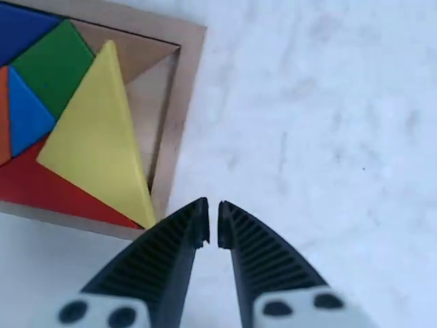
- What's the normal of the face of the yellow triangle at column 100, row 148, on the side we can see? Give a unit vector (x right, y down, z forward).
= [-0.13, 0.44, -0.89]
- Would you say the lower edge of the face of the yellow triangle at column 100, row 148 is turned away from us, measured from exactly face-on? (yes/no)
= Yes.
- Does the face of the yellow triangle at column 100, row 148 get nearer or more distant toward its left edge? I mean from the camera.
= More distant.
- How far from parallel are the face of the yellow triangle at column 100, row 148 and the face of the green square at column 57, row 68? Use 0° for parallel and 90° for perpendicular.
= 4 deg.
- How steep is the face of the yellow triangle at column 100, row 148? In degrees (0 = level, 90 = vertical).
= 4 deg.
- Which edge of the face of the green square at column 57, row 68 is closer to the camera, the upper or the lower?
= The upper edge.
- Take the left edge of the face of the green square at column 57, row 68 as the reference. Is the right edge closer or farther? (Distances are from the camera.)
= Closer.
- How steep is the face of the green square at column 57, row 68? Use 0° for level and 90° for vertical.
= 2 deg.
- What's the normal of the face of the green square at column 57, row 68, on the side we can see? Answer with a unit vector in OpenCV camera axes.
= [-0.08, 0.39, -0.91]
